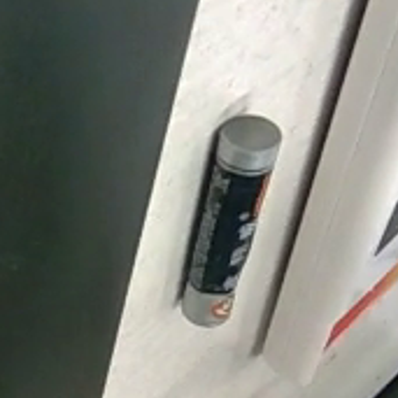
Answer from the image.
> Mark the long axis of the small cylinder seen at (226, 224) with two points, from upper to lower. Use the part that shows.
(256, 116) and (198, 325)
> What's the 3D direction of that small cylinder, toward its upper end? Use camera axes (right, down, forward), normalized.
(0.16, -0.76, -0.63)
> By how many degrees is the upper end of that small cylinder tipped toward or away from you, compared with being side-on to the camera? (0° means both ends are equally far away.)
toward by 40 degrees
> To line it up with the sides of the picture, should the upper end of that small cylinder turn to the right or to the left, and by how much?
turn it left by 16 degrees
